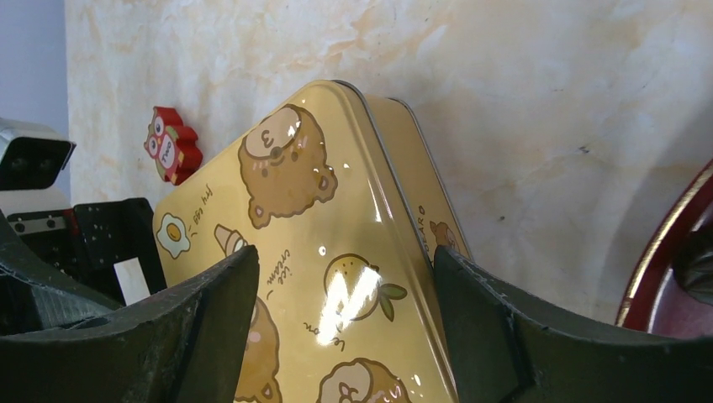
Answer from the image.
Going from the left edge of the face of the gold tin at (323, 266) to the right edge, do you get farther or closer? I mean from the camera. closer
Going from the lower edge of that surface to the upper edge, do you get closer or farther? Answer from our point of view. closer
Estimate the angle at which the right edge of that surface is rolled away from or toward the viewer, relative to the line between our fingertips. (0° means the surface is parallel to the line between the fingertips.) toward by 35 deg
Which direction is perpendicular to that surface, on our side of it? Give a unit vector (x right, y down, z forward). x=-0.57, y=0.08, z=-0.82
